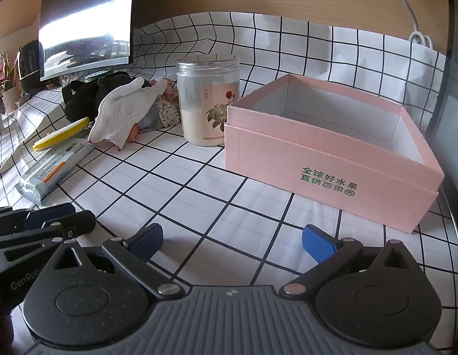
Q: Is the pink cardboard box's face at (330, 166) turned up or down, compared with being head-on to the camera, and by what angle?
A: Down by 29 degrees
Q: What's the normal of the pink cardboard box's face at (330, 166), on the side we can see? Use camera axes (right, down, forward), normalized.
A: x=-0.49, y=0.52, z=-0.70
